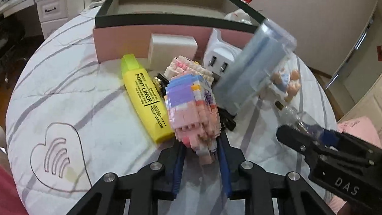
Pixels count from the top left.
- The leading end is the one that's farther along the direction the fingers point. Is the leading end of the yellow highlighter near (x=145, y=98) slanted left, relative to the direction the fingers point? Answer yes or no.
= yes
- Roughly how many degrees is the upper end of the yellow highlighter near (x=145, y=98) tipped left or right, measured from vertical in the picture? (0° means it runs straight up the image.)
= left by 25°
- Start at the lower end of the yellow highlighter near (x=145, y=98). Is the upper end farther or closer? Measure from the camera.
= farther
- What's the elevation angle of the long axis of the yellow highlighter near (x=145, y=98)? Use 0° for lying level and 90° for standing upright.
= 1°
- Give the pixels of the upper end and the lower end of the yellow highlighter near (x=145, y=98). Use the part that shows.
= (x=126, y=54) and (x=166, y=140)
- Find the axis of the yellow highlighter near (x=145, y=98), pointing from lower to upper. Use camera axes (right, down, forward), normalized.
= (-0.51, -0.76, 0.41)
